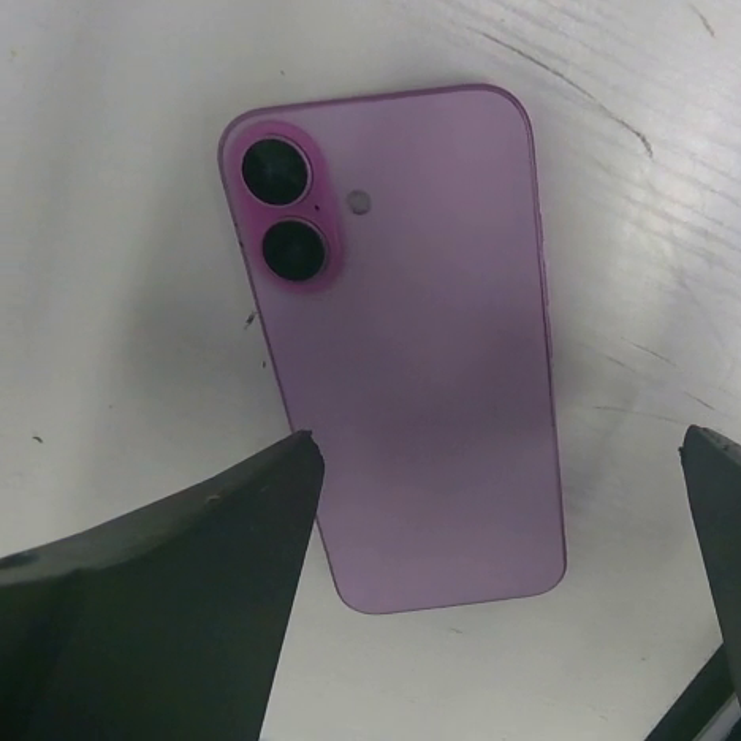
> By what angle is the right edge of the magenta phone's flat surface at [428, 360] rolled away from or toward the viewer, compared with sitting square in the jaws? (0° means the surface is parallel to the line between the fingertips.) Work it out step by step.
Normal (right, down, forward): (-0.16, 0.40, -0.90)
Line between the fingertips: (0.97, 0.00, -0.22)
Result: Away from the viewer by 3 deg.
